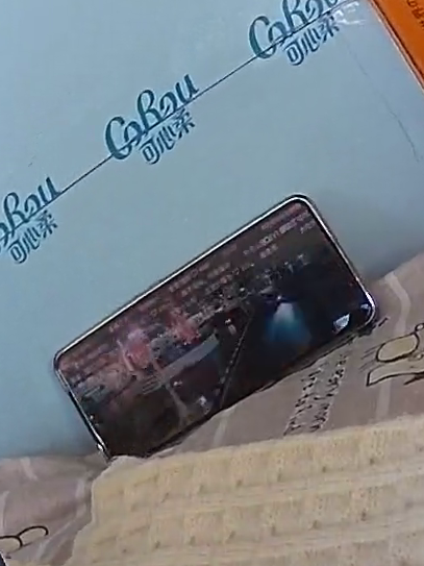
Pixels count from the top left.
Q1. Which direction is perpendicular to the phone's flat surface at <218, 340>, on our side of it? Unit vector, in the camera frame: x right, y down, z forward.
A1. [-0.26, -0.09, -0.96]

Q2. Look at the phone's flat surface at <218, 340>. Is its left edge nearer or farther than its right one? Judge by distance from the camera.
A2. Farther.

